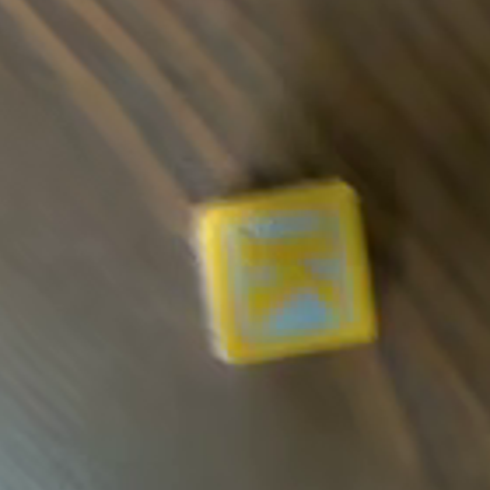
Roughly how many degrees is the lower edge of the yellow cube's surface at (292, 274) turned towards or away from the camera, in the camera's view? 4° towards the camera
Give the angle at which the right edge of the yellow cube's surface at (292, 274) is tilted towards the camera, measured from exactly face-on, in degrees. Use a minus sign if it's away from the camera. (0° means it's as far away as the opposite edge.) -6
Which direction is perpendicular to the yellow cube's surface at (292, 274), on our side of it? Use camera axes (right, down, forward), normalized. x=0.07, y=-0.09, z=-0.99
